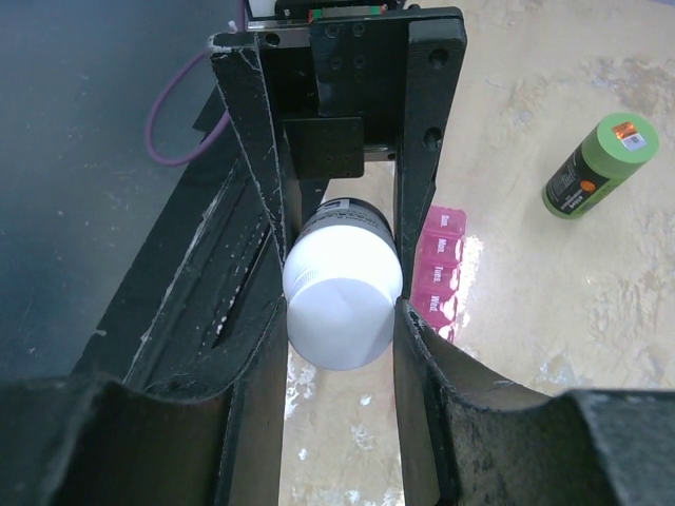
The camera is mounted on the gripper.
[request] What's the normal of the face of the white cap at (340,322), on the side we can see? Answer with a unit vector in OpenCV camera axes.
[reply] [-0.02, 0.28, -0.96]
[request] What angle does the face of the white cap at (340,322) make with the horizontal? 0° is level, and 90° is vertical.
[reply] 37°
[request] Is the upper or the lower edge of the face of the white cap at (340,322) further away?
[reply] the lower edge
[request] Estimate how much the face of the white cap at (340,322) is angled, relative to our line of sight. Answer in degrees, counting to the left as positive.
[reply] 1
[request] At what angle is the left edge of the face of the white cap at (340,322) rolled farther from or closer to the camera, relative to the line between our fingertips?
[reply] 0°
